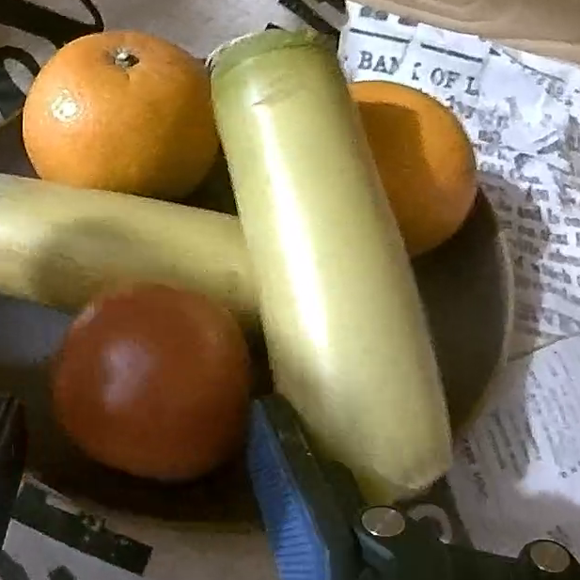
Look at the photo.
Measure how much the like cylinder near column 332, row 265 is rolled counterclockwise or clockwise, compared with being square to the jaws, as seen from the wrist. Counterclockwise by 16 deg.
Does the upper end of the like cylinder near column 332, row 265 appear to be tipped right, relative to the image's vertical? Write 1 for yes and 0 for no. 0
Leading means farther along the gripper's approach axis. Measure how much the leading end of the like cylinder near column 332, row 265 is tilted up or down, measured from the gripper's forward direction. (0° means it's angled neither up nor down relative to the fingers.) Up by 57 deg.
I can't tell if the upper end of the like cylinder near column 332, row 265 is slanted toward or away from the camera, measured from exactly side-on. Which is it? Away.
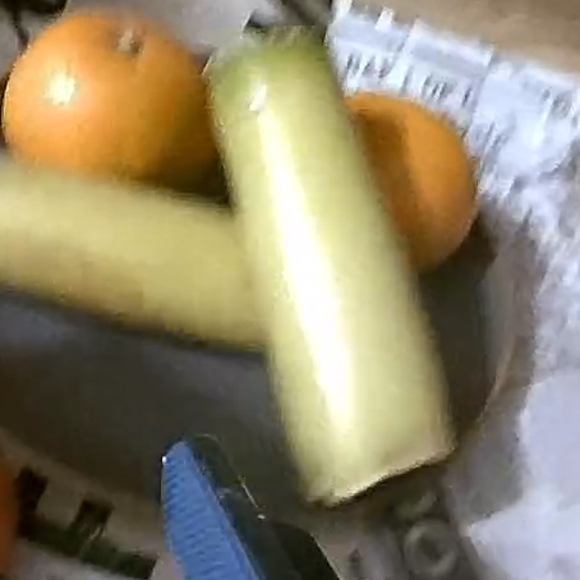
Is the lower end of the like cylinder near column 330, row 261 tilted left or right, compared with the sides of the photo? Right.
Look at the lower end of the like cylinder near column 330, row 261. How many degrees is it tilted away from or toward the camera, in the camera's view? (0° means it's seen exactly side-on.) Toward by 17 deg.
